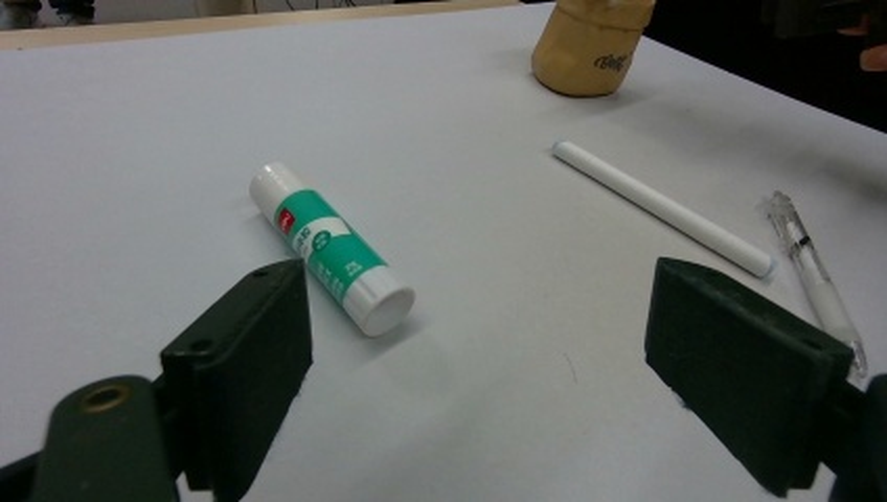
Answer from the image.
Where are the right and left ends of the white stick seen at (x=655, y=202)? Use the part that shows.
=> (x=771, y=270) and (x=555, y=144)
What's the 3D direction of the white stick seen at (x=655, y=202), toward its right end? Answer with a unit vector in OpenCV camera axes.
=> [0.68, 0.57, -0.47]
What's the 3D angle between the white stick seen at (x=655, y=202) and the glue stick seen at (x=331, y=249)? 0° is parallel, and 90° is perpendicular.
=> 3 deg
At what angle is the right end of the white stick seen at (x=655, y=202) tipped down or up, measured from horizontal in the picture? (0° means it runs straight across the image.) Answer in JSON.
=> {"direction": "down", "degrees": 30}
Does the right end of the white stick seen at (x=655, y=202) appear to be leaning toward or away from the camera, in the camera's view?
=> toward
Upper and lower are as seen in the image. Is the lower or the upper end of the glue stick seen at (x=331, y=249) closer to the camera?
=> lower
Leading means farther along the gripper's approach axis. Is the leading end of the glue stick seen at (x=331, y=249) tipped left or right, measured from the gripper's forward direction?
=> left
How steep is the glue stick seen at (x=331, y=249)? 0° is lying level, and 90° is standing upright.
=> 2 deg
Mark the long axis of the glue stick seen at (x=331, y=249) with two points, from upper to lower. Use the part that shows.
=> (x=261, y=168) and (x=397, y=324)
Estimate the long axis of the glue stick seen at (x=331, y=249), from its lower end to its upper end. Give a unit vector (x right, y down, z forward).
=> [-0.65, -0.61, 0.46]
